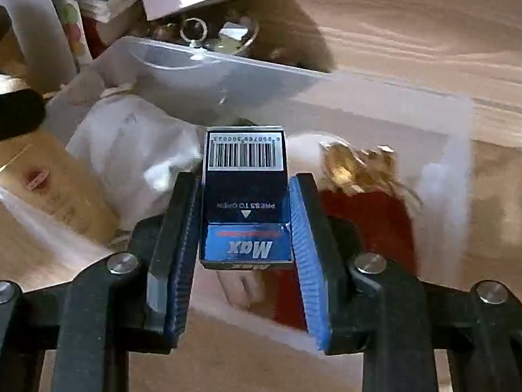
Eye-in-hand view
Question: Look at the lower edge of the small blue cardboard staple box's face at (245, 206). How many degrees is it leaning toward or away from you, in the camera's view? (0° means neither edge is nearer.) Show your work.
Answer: Normal (right, down, forward): (0.05, -0.34, -0.94)
Result: 18 deg toward

